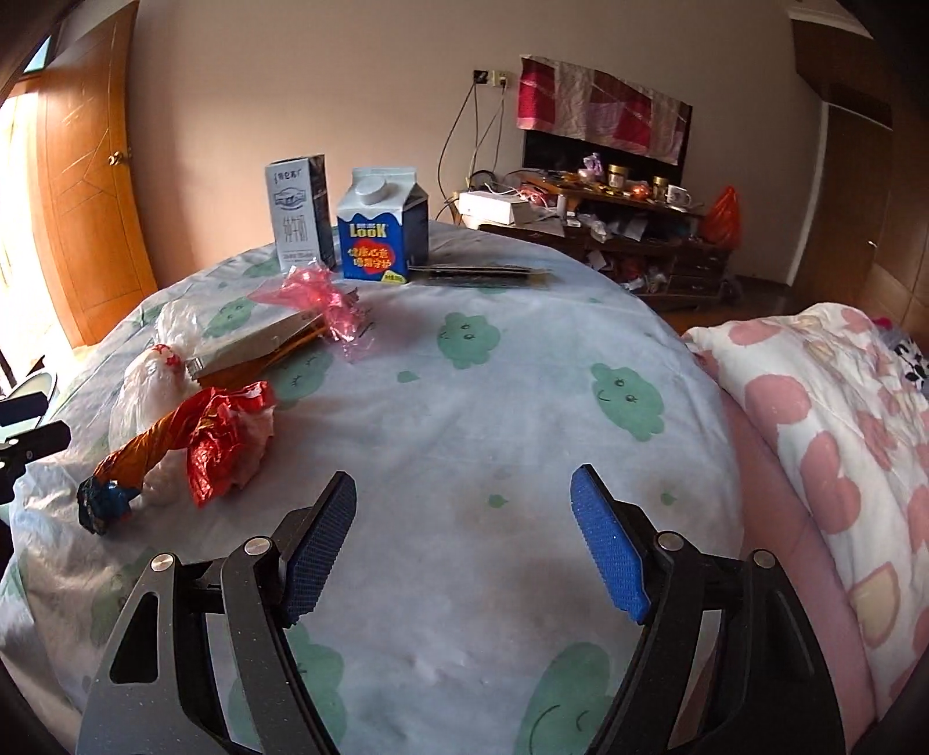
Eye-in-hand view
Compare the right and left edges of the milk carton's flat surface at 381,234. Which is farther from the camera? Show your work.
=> Normal (right, down, forward): (-0.25, 0.58, -0.77)
Result: The left edge.
